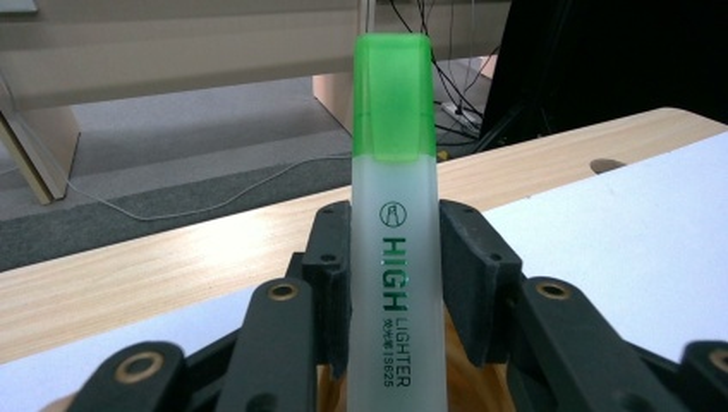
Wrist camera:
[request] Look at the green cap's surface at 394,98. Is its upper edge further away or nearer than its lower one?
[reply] Further away
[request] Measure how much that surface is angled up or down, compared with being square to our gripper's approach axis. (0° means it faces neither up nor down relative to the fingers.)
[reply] 30 degrees up
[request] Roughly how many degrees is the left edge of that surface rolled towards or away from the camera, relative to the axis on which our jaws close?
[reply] 1 degree away from the camera
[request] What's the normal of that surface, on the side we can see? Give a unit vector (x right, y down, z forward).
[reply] (-0.01, -0.22, -0.98)
